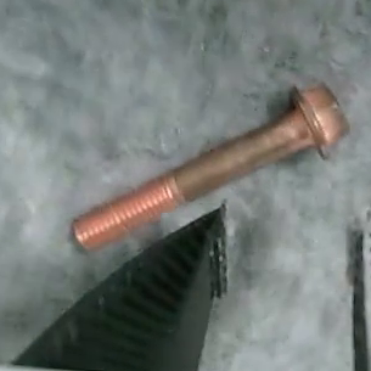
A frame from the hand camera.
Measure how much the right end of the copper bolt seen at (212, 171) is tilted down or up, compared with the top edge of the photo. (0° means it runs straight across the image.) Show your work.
Ends: right (341, 107); left (74, 240)
Result: up by 26°
